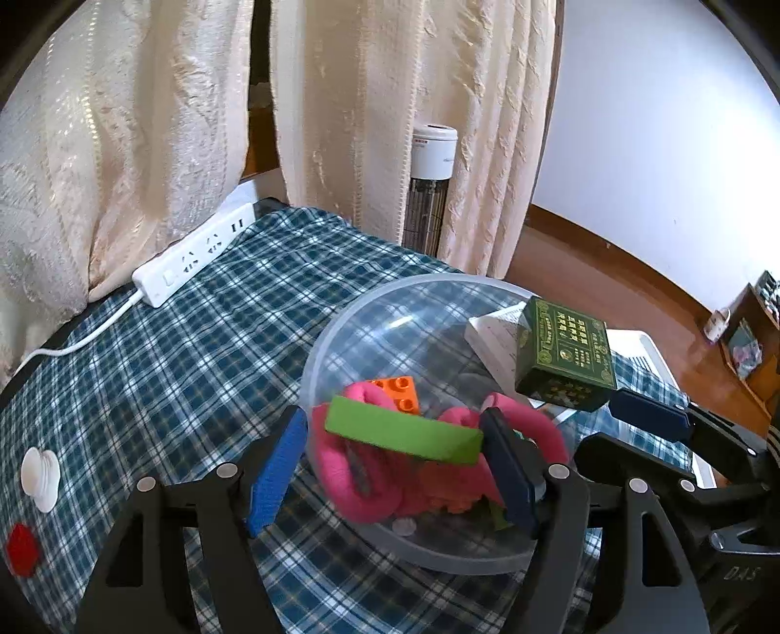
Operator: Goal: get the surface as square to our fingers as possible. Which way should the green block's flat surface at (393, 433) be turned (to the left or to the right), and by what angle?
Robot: turn it right by 6°
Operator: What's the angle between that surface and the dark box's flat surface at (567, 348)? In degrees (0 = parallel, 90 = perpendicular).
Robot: 23°
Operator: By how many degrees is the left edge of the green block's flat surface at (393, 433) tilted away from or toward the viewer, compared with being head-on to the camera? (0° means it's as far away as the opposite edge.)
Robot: away by 4°
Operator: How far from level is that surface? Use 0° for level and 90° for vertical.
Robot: 27°
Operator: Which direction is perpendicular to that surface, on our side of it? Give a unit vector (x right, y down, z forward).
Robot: (-0.08, -0.35, -0.94)
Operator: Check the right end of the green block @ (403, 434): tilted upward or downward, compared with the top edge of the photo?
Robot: down
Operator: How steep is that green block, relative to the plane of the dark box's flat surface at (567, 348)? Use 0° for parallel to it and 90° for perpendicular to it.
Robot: 0°
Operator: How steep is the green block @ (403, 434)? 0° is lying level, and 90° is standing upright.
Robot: 1°
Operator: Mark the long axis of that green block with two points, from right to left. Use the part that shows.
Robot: (480, 451) and (327, 412)
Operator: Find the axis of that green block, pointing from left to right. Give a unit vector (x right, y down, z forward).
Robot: (0.96, 0.23, -0.14)
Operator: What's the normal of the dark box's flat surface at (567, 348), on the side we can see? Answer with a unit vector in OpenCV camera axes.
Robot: (0.05, -0.67, -0.74)
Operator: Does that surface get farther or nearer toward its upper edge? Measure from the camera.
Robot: farther
